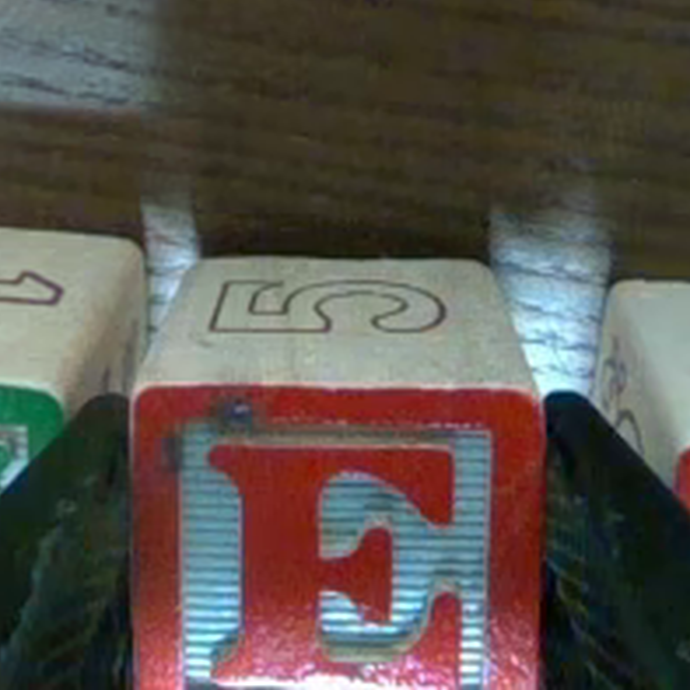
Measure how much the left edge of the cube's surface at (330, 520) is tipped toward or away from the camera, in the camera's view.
0 degrees
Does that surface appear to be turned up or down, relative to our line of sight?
down
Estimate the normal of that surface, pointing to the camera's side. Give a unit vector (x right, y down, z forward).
x=0.01, y=0.28, z=-0.96
